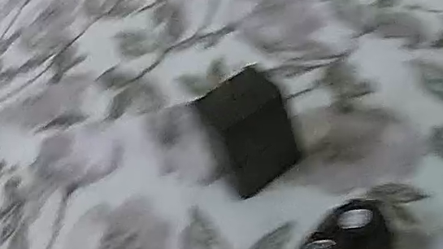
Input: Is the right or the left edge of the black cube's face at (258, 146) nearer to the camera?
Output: left
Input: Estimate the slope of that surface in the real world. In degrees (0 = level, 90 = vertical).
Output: 83°
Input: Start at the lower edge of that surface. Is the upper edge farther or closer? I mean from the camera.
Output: closer
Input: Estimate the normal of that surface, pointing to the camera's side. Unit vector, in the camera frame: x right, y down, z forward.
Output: x=0.49, y=0.47, z=-0.73
